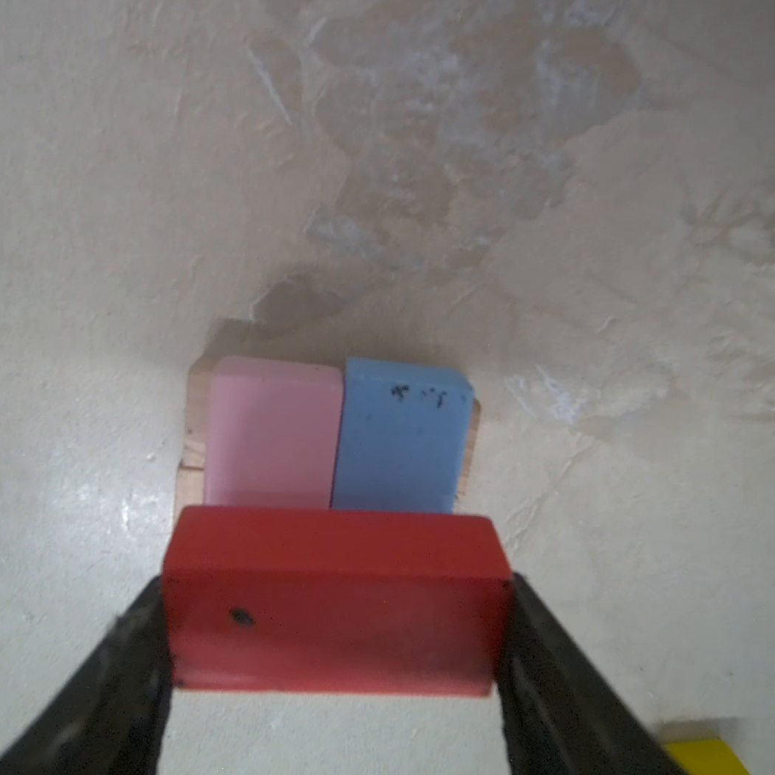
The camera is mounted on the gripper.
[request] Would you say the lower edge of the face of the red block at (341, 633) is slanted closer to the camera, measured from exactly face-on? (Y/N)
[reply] N
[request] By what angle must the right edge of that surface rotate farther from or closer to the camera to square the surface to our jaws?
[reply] 0°
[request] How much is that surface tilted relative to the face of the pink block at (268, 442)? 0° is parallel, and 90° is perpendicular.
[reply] 4°
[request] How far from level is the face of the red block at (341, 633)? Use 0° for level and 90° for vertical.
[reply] 3°
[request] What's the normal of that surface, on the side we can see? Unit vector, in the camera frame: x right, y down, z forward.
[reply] (0.12, 0.37, -0.92)
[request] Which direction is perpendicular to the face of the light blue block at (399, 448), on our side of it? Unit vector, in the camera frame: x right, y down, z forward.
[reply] (0.13, 0.31, -0.94)
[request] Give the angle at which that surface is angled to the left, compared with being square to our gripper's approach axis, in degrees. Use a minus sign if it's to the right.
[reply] -1
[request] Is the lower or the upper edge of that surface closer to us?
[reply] the upper edge
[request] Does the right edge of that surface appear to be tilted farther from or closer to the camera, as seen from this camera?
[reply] farther from the camera
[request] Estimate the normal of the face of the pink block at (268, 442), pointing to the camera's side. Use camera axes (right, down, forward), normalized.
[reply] (0.12, 0.30, -0.95)
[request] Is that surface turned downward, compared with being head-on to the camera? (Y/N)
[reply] Y
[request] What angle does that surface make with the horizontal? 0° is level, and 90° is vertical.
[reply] 1°
